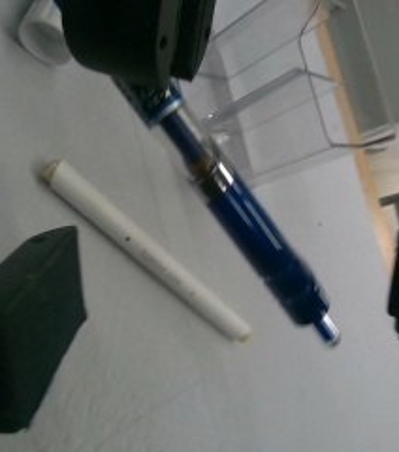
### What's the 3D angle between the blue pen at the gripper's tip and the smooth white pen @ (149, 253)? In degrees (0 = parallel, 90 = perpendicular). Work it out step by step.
Ends: upper (134, 64); lower (334, 344)
Axis, lower to upper (right, down, forward): x=-0.59, y=-0.79, z=-0.17
Other ends: right (247, 338); left (48, 166)
Other axis, left to right: x=0.64, y=0.63, z=0.45
Result: 19 degrees

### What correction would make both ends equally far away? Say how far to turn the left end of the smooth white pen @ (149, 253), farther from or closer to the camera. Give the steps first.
Ends: left (48, 166); right (247, 338)
Axis, right to left (right, down, forward): x=-0.64, y=-0.63, z=-0.45
Result: turn it 27 degrees farther from the camera

